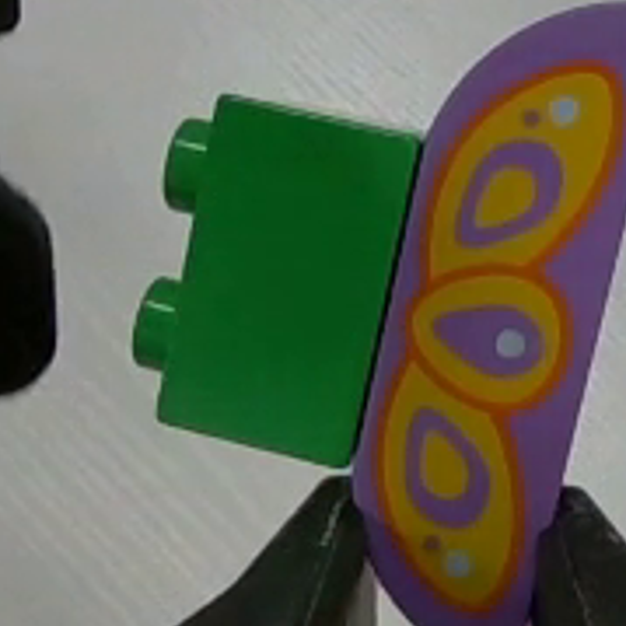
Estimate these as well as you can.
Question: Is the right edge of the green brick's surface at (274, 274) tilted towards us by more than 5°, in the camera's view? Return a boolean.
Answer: true

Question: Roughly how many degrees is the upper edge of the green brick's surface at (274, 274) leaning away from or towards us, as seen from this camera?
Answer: towards us by 5°

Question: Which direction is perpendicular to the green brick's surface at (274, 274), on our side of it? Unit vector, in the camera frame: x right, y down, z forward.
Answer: (-0.25, 0.11, -0.96)

